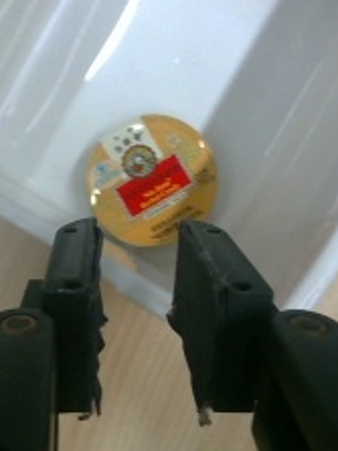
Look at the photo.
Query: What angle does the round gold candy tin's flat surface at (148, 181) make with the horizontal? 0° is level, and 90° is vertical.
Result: 1 degree
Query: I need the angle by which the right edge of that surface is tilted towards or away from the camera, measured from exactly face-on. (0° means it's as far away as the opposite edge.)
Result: Away by 2 degrees
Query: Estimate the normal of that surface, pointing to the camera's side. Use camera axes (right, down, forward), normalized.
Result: x=0.08, y=-0.03, z=-1.00
